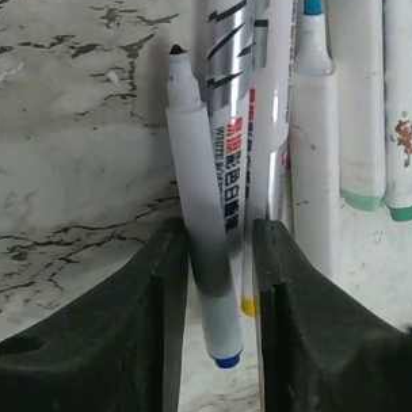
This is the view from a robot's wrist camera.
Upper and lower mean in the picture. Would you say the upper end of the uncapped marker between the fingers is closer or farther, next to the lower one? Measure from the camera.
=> Closer.
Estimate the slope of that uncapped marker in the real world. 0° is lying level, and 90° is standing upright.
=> 3 degrees.
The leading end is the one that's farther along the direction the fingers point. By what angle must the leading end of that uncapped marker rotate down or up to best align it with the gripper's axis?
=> Turn it 67 degrees down.
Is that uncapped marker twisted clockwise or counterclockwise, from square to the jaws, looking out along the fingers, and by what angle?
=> 6 degrees counterclockwise.
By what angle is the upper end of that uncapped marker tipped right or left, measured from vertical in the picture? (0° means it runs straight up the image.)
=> 9 degrees left.
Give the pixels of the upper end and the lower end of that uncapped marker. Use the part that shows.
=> (175, 45) and (229, 368)
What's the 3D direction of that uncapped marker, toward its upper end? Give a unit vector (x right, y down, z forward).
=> (-0.14, -0.85, -0.51)
